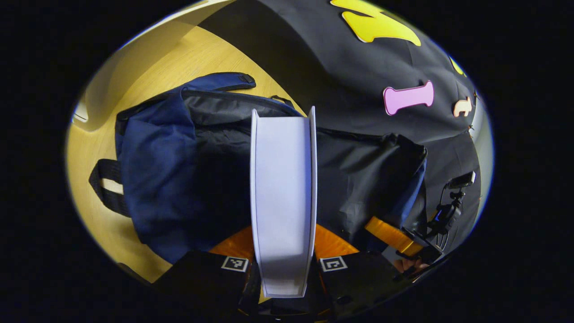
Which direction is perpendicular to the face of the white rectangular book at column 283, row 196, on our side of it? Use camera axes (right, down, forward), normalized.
[0.04, -0.09, -0.99]

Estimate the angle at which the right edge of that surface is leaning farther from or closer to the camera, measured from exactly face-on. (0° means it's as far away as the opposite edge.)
1° farther from the camera

